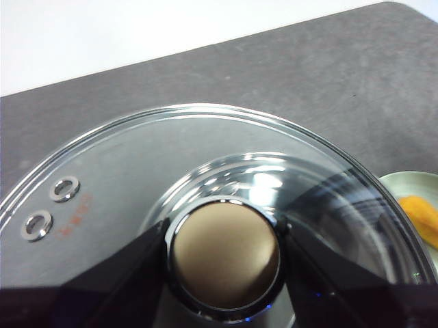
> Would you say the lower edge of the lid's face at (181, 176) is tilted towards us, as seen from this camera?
yes
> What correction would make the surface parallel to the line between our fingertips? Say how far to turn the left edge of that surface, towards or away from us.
turn it away from us by 2°
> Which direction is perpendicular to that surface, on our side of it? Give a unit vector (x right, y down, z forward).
x=0.02, y=-0.56, z=-0.83
